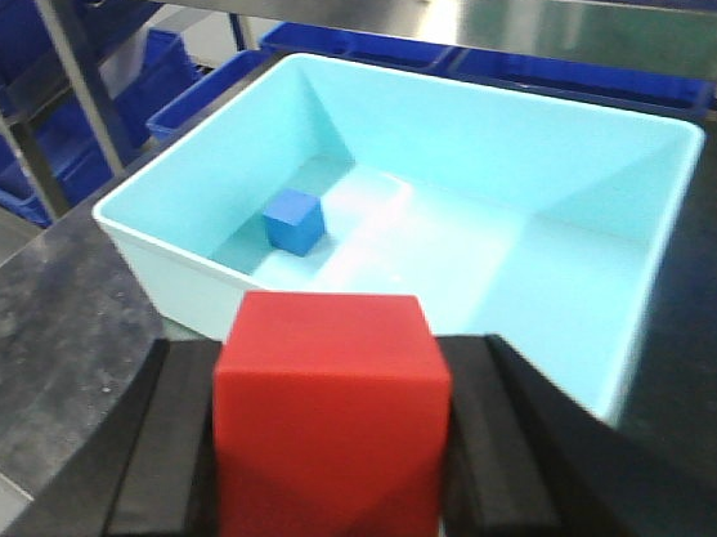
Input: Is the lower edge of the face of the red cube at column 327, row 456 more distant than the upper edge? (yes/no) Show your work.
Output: Normal (right, down, forward): [0.08, 0.39, -0.92]
Result: Yes
